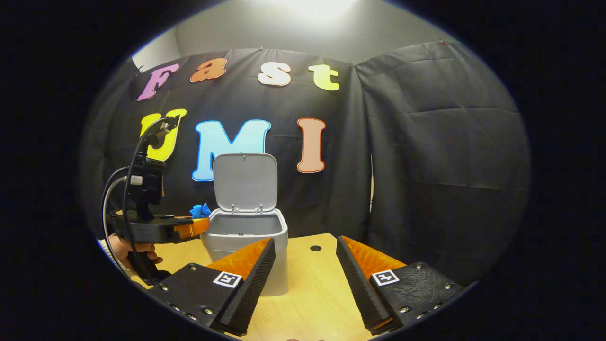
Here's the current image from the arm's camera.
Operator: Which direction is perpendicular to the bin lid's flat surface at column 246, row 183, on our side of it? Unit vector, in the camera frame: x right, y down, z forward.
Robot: [0.26, 0.11, -0.96]
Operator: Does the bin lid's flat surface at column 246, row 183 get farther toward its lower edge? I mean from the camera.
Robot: Yes.
